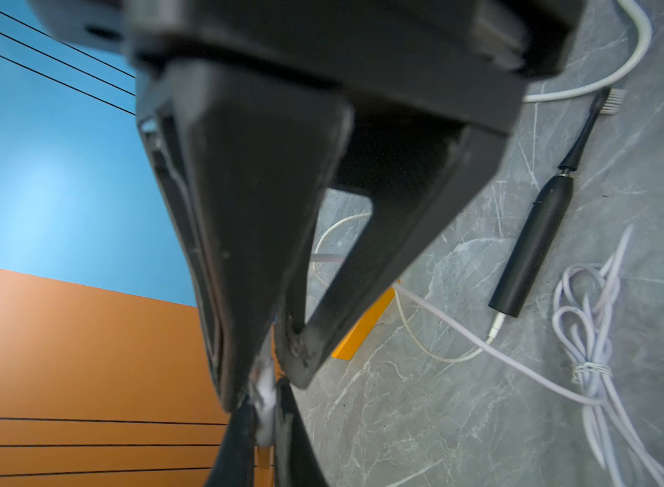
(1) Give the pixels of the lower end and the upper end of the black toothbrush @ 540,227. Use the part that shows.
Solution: 488,339 and 606,86
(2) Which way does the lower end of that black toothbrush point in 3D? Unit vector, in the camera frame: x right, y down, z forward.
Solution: (-0.40, 0.92, -0.02)
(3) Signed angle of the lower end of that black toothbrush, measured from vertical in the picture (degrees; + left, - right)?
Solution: 25
